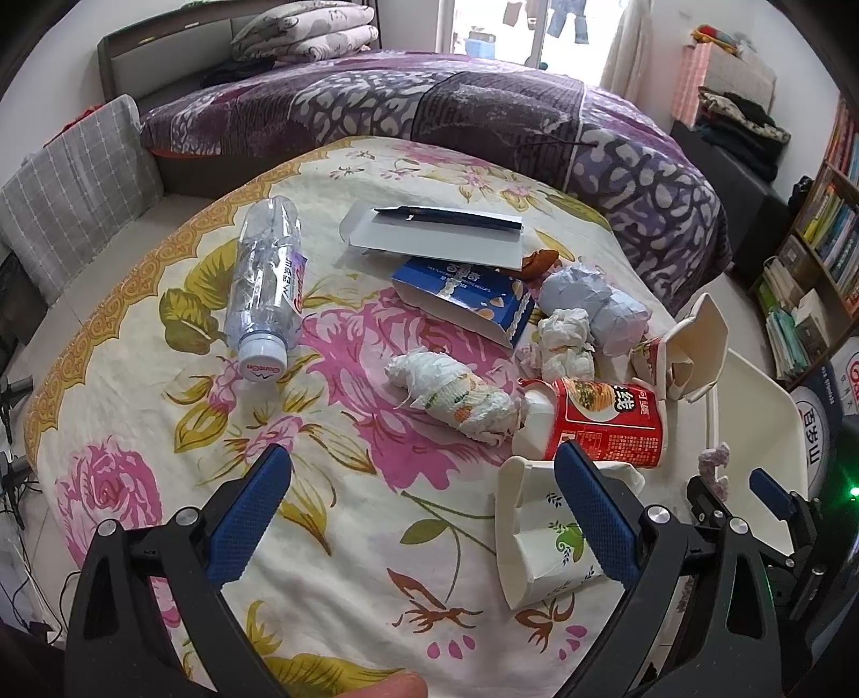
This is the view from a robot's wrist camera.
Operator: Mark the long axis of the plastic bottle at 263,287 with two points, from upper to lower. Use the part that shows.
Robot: 272,195 and 263,381
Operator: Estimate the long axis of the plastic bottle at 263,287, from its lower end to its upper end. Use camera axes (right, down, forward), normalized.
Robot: (-0.28, -0.83, 0.49)
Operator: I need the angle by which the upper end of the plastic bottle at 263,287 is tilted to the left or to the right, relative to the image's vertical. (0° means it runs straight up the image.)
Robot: To the right by 3 degrees
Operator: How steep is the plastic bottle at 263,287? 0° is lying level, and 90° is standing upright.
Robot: 3 degrees
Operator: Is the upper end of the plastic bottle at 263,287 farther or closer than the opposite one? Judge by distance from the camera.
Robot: Farther
